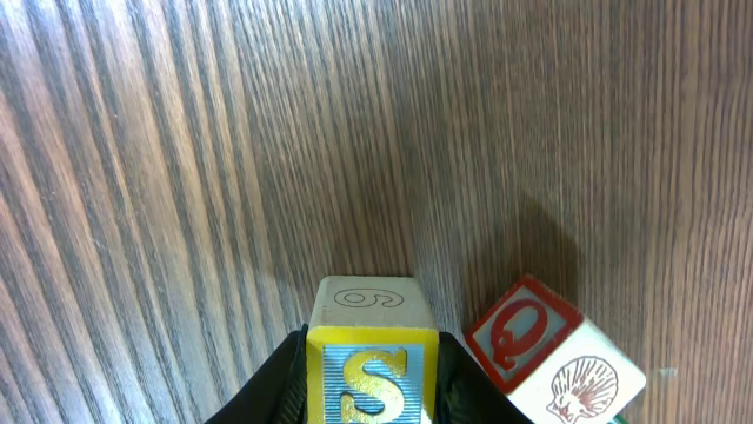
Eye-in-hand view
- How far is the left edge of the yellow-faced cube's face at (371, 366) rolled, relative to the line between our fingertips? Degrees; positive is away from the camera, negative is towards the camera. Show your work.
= Normal (right, down, forward): [0.06, 0.17, -0.98]
Line between the fingertips: [1.00, 0.01, 0.00]
Result: -3
